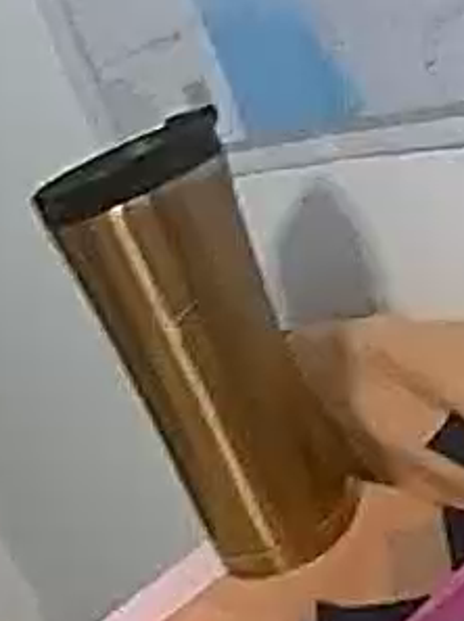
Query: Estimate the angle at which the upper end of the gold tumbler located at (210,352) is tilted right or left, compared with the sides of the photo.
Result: 25 deg left.
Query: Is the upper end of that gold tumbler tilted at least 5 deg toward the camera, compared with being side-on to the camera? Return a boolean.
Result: True
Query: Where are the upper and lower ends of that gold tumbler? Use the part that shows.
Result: (115,142) and (311,561)
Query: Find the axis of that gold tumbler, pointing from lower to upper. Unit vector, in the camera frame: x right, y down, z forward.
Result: [-0.40, -0.86, -0.31]
